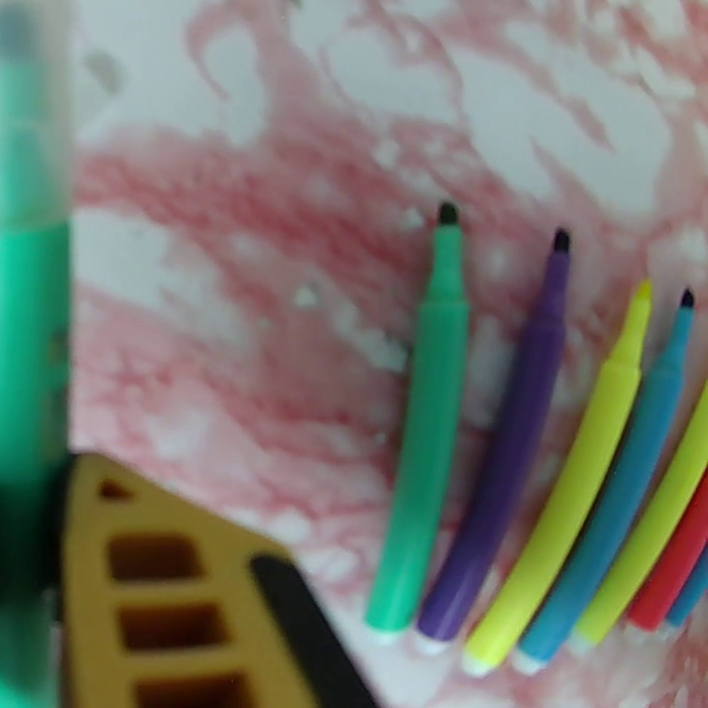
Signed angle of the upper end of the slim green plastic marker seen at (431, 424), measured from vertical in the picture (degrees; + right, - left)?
8
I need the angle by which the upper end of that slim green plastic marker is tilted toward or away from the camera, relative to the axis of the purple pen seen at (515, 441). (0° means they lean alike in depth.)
4° toward
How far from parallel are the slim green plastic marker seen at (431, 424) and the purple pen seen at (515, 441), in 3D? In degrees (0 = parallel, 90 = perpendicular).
11°
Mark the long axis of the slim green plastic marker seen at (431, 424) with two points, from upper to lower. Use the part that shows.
(446, 203) and (383, 635)
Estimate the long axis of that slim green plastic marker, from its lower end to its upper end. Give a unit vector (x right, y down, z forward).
(0.05, -1.00, -0.07)
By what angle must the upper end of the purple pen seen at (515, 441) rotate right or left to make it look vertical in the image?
turn it 18° left
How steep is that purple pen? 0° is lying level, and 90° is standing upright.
0°
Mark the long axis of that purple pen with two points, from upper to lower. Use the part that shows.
(563, 229) and (430, 639)
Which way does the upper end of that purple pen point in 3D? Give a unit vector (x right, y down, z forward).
(0.24, -0.97, -0.02)
